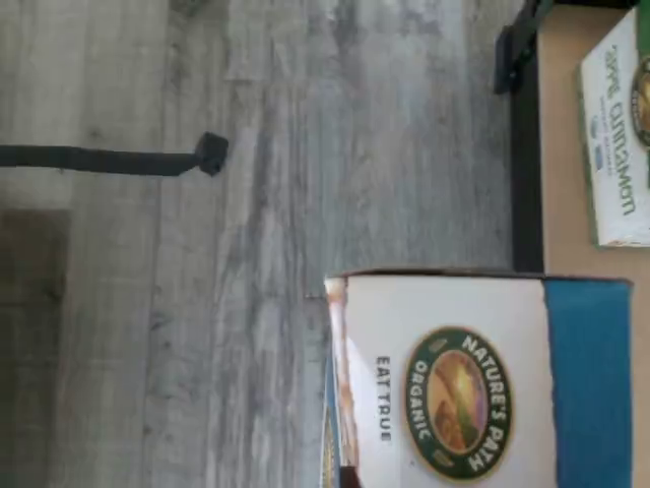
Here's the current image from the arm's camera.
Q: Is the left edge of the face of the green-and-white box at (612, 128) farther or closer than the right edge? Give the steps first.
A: Normal (right, down, forward): (-1.00, 0.02, -0.03)
Result: farther
